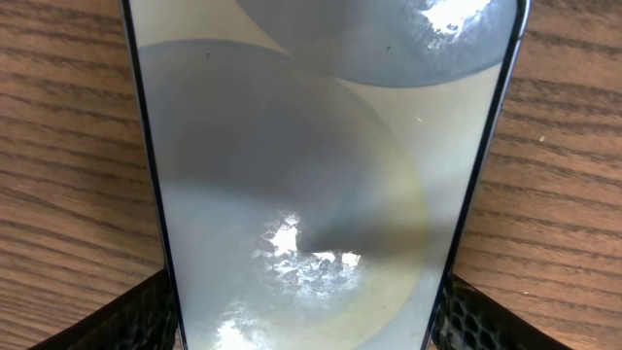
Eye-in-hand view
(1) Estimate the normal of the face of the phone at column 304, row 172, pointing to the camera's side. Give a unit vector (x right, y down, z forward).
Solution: (-0.04, 0.35, -0.94)
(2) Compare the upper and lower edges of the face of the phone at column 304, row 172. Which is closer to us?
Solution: The upper edge
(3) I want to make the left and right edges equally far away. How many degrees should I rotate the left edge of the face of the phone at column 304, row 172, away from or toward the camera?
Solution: Turn it 3 degrees toward the camera
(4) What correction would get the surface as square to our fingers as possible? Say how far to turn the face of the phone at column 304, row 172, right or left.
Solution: Turn it 2 degrees right
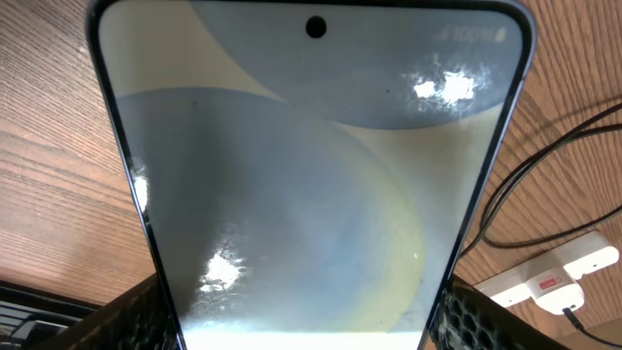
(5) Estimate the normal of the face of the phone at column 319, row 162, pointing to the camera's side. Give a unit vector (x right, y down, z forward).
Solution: (0.02, 0.47, -0.88)
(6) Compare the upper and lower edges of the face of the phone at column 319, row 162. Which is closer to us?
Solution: The upper edge
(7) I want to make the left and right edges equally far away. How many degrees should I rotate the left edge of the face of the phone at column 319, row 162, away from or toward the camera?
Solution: Turn it 3 degrees away from the camera
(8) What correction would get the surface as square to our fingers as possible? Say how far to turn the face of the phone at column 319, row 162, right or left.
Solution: Turn it 2 degrees left
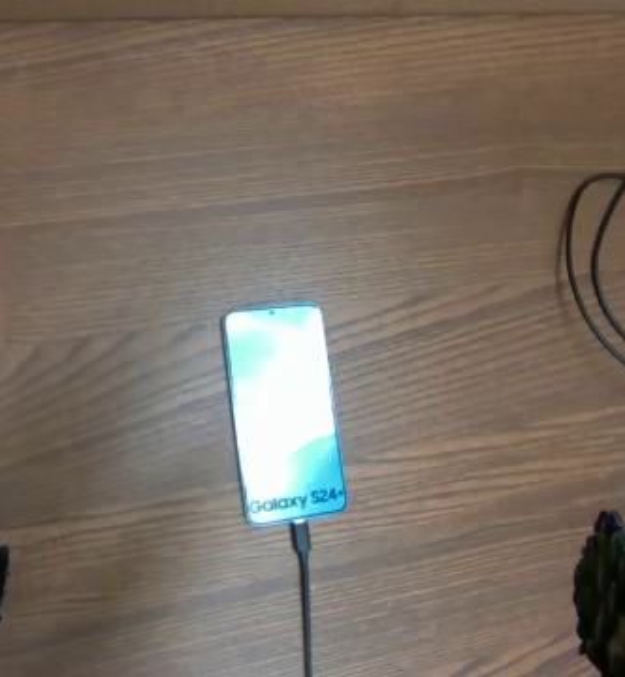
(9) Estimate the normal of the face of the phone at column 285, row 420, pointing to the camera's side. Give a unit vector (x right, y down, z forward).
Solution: (0.21, -0.17, -0.96)
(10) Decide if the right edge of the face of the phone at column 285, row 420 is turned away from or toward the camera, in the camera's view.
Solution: Away from the camera
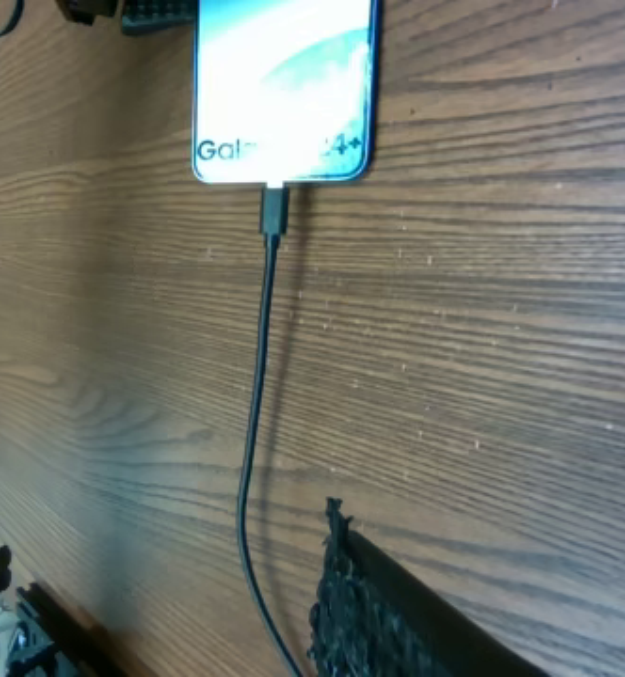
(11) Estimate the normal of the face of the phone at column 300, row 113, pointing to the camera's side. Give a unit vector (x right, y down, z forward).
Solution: (-0.59, 0.06, -0.81)
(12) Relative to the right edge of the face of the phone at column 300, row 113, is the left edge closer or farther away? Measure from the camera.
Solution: Farther away
